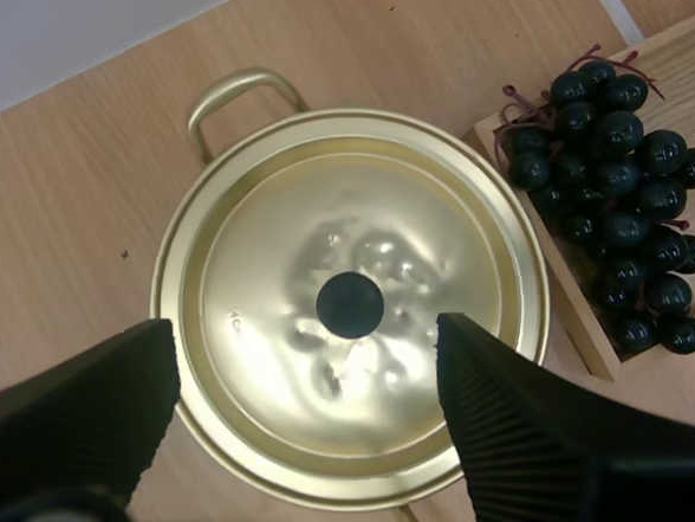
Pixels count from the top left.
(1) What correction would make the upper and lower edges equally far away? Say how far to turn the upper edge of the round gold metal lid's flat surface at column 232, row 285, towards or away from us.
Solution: 0 degrees.
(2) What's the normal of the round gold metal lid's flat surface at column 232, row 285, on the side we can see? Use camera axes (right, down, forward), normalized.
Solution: [-0.01, -0.06, -1.00]
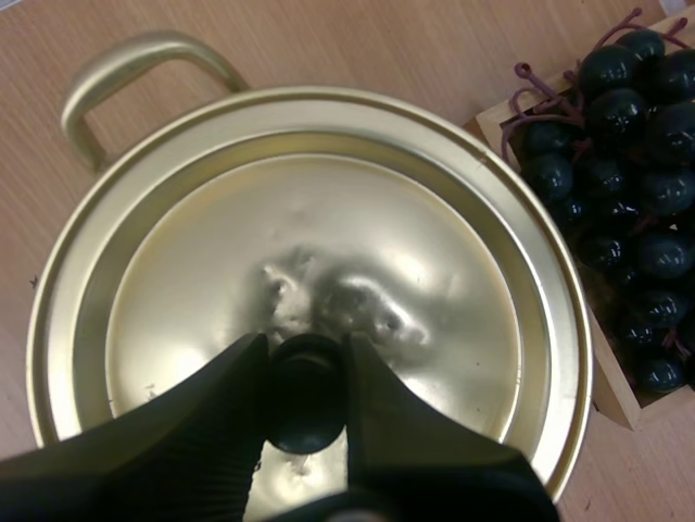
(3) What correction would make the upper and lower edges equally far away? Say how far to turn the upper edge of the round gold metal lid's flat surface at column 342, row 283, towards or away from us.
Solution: Turn it 5 degrees away from us.
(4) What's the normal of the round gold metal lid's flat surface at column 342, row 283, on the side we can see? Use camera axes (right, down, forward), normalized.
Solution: [0.02, 0.03, -1.00]
